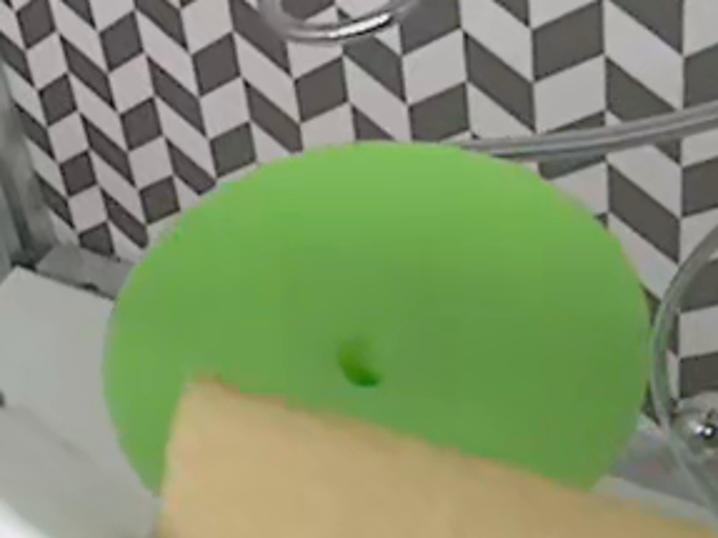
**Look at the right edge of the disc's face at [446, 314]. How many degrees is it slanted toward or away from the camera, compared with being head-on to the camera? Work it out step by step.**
Normal (right, down, forward): [-0.04, -0.47, -0.88]
Result: 0 degrees

